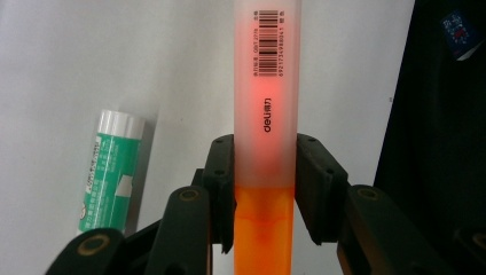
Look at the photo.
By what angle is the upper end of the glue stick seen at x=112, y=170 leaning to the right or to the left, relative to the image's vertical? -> 12 deg to the right.
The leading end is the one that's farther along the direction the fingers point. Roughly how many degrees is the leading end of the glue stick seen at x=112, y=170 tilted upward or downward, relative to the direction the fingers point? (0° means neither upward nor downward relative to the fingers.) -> 71 deg upward.
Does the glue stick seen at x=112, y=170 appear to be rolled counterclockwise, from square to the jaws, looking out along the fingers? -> No.
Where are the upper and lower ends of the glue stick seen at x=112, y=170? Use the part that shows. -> x=124, y=113 and x=98, y=233
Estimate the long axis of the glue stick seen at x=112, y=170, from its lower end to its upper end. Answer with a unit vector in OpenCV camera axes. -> (0.20, -0.98, 0.03)
